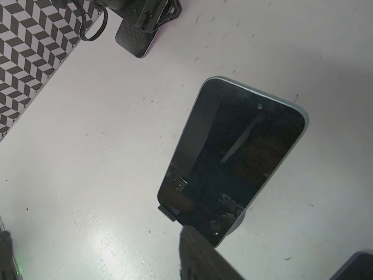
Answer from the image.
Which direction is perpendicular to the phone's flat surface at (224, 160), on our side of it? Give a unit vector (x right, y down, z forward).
x=-0.43, y=0.31, z=-0.85
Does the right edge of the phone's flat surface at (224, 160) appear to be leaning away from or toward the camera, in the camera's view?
toward
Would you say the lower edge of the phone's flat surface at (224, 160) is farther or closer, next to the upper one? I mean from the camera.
farther
